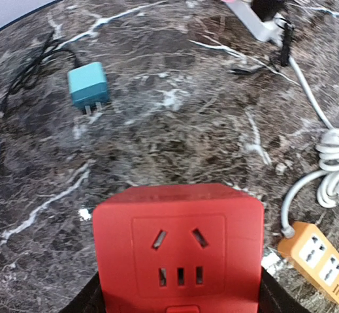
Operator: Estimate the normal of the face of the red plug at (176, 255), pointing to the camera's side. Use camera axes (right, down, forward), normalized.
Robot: [0.00, -0.05, -1.00]
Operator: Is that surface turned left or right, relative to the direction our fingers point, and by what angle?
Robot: right by 3°
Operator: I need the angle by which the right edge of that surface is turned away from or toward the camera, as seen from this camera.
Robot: away by 2°
